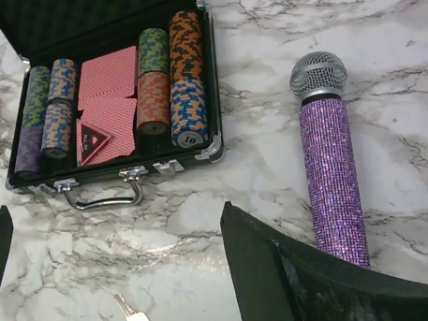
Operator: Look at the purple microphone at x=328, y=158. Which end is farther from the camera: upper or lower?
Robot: The upper end
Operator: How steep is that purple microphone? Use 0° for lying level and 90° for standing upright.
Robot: 3°
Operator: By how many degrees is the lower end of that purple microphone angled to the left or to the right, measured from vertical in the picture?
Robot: 7° to the right
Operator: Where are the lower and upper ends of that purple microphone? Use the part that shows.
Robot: x=342, y=267 and x=313, y=52
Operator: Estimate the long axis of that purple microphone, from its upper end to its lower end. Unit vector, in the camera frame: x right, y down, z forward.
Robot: x=0.02, y=0.94, z=-0.34
